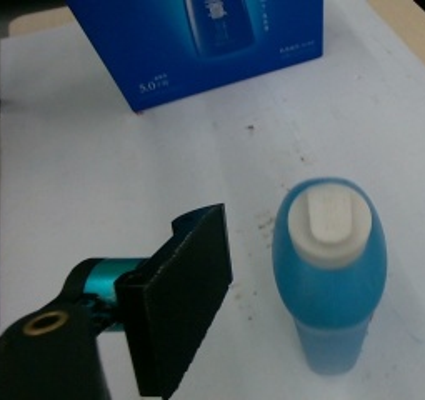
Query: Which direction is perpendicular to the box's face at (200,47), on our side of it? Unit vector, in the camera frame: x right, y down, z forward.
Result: [0.27, 0.77, -0.59]
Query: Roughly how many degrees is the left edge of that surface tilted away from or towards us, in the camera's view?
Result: towards us by 14 degrees
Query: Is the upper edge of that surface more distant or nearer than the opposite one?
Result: nearer
